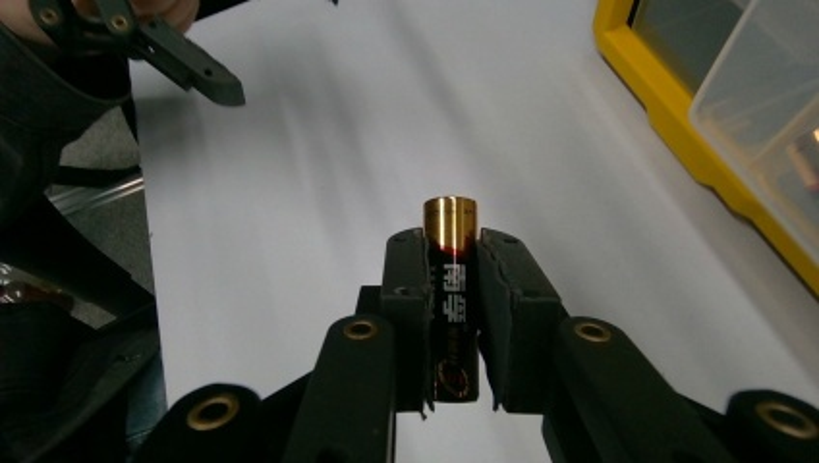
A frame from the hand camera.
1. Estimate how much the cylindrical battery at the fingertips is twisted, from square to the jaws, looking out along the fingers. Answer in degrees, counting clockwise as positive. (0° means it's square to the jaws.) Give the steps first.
Ends: upper 449,197; lower 458,402
Axis, lower to upper (right, down, forward): x=-0.01, y=-0.94, z=0.34
Fingers: x=-0.01, y=-0.31, z=0.95
Result: -1
